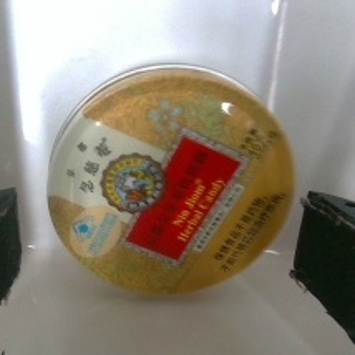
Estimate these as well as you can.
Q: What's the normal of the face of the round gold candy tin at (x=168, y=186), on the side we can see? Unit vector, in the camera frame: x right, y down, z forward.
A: x=0.14, y=0.41, z=-0.90
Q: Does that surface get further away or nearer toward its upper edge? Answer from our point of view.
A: nearer
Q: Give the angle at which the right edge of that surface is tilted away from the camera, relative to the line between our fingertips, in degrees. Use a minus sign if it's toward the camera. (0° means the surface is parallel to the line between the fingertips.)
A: 0
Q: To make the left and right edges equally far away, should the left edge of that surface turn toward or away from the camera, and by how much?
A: turn it away from the camera by 7°
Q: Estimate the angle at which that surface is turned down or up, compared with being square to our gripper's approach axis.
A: down by 9°
